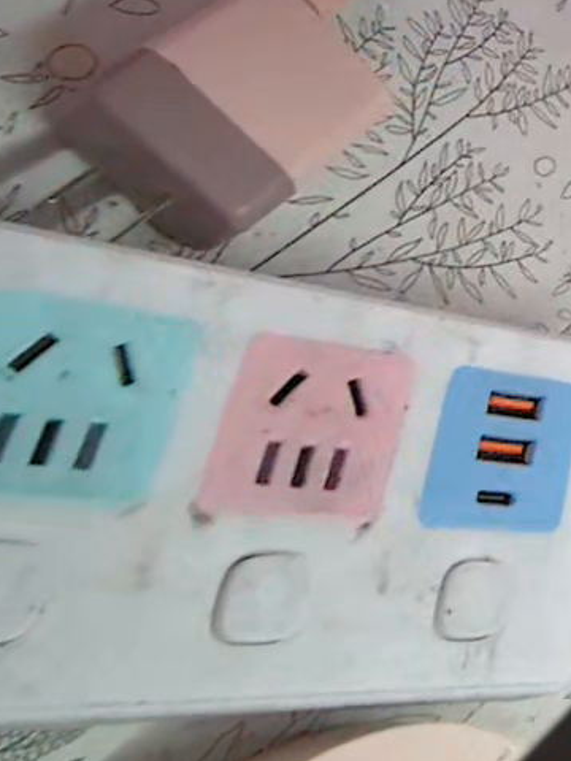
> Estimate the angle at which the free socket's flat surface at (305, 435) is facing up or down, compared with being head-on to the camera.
7° up.
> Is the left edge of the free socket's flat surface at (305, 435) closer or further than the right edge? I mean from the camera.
Closer.
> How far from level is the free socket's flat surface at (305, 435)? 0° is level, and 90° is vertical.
1°.
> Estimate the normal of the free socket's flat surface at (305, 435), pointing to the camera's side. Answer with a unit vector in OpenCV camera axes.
[0.37, -0.14, -0.92]
